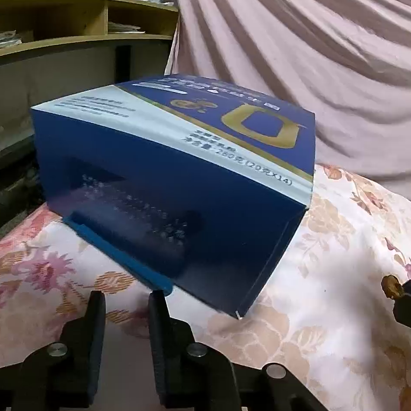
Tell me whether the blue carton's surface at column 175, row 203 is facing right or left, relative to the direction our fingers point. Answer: Left.
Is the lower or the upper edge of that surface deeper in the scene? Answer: Lower.
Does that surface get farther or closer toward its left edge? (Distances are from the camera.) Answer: Farther.
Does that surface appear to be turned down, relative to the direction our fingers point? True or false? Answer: True.
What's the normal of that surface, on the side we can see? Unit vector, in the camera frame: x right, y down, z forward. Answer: [-0.40, 0.43, -0.81]
